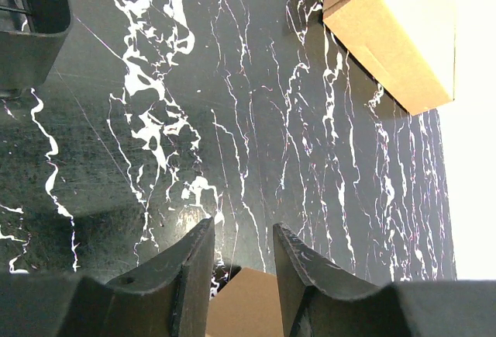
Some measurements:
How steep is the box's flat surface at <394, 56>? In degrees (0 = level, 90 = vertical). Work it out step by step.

Normal (right, down, forward): [-0.07, 0.91, -0.40]
Up: [0.65, -0.11, -0.75]
Result: 81°.

